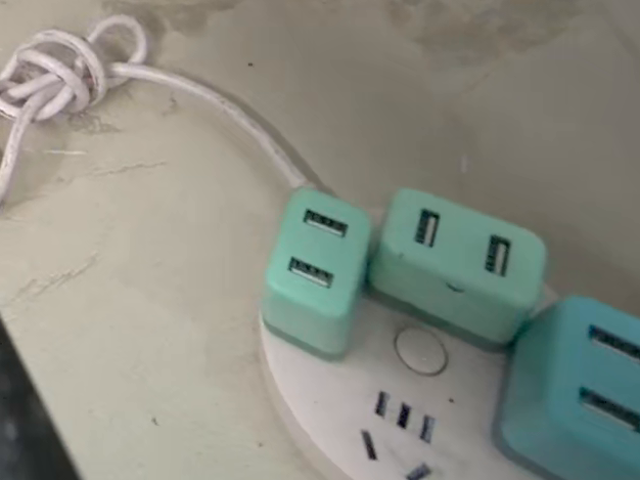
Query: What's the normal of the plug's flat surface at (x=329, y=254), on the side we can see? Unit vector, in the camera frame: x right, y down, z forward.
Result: (0.08, -0.40, -0.91)
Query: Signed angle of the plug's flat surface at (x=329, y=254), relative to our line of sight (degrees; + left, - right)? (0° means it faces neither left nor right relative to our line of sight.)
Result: -5
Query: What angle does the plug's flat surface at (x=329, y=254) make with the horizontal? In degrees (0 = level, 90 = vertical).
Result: 3 degrees
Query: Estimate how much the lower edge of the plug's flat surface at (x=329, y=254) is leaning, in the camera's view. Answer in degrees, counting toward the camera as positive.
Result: 23
